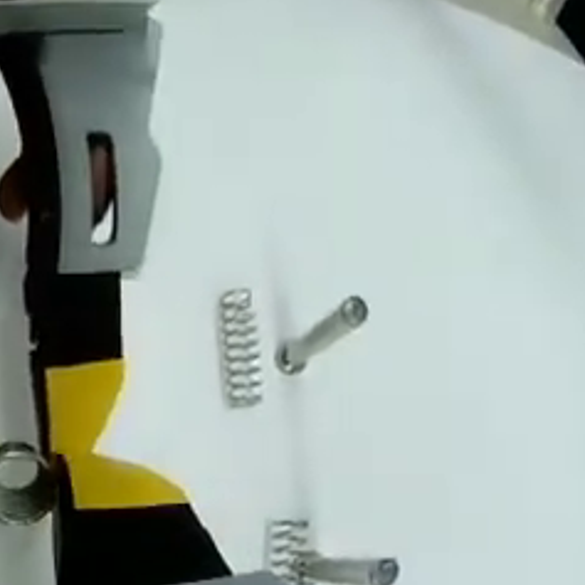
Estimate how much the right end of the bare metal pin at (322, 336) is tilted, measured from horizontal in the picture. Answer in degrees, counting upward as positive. 36
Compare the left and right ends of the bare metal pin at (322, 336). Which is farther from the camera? left
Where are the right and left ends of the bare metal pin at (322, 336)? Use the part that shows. (365, 303) and (278, 367)
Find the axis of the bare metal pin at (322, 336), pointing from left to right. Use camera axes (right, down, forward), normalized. [0.42, -0.39, -0.82]
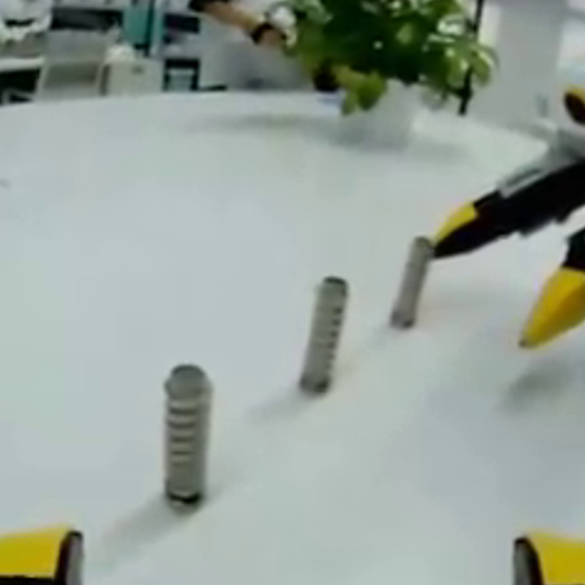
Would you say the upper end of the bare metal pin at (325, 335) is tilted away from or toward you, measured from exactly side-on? toward
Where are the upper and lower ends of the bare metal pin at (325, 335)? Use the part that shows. (336, 277) and (313, 393)
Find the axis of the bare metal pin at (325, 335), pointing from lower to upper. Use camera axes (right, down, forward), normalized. [0.14, -0.87, -0.48]
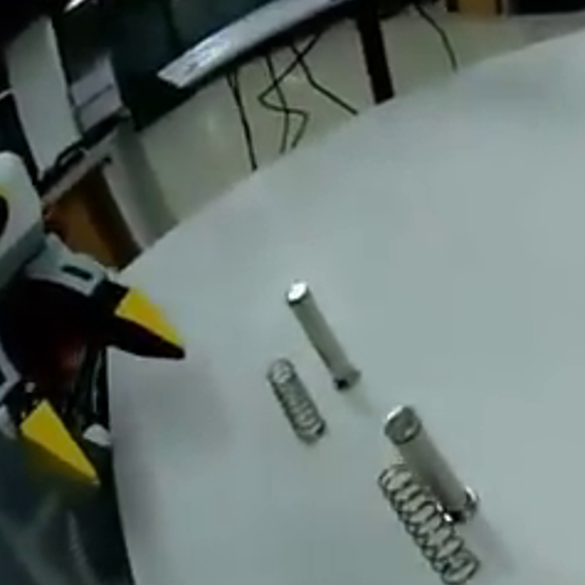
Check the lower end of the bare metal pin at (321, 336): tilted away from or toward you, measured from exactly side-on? away
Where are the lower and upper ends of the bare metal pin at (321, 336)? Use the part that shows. (352, 385) and (292, 286)
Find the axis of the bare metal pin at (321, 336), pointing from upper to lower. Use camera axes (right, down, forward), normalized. [0.46, 0.74, 0.50]
